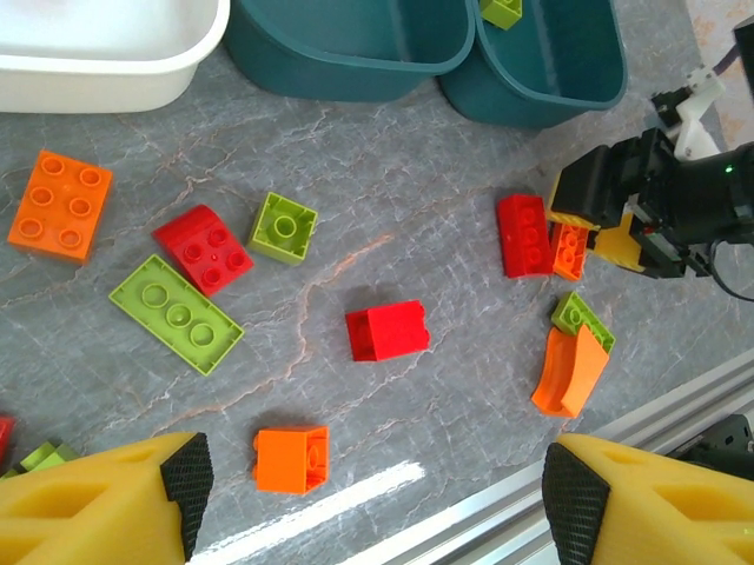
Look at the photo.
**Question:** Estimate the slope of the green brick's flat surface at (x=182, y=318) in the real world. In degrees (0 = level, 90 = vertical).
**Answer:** 2°.

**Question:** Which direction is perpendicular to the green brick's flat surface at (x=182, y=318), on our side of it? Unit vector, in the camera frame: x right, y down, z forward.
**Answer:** (0.44, -0.16, -0.88)

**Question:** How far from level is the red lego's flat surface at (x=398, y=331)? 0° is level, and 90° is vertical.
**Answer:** 1°.

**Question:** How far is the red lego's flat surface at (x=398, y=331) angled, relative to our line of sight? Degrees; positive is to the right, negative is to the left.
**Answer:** 31

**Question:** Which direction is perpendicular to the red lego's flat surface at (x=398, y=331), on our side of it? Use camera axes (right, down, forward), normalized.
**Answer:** (0.47, -0.15, -0.87)

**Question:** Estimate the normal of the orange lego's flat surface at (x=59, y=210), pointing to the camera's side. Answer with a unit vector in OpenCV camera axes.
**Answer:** (0.47, -0.17, -0.86)

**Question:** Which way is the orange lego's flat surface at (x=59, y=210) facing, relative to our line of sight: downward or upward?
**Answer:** Up.

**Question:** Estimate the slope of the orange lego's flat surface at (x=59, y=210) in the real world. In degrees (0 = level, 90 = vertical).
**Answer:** 1°.

